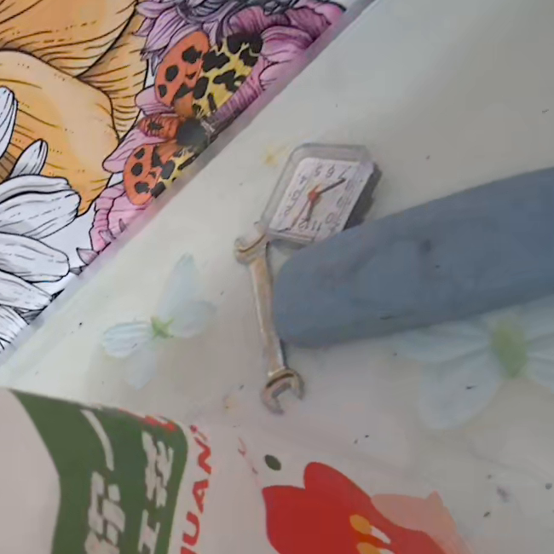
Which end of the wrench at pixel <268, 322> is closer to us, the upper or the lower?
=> lower
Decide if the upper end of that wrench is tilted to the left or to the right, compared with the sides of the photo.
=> left
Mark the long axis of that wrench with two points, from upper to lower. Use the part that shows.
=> <249, 228> and <285, 412>
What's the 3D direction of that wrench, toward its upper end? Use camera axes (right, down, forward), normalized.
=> (-0.20, -0.72, 0.67)
